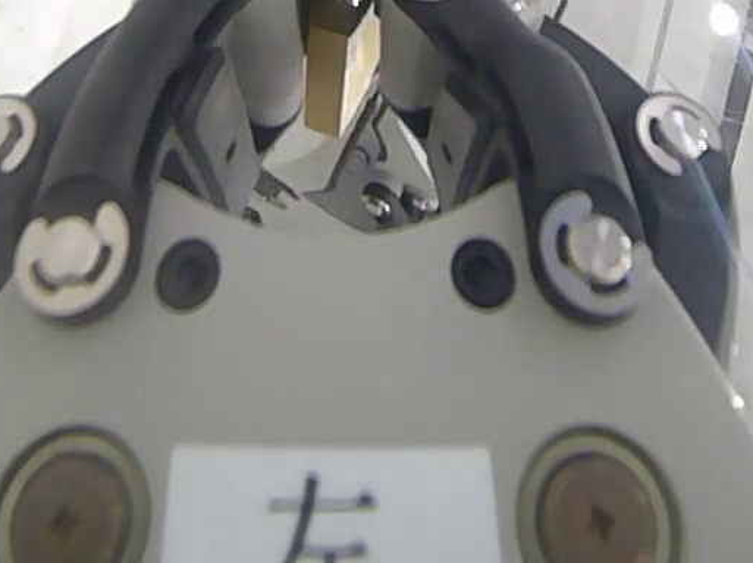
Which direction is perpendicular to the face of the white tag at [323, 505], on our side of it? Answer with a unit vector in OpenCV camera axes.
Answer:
(0.02, -0.40, -0.92)
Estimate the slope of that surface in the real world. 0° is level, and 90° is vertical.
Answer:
79°.
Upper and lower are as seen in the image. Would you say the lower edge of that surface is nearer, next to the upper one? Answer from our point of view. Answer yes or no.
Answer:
Yes.
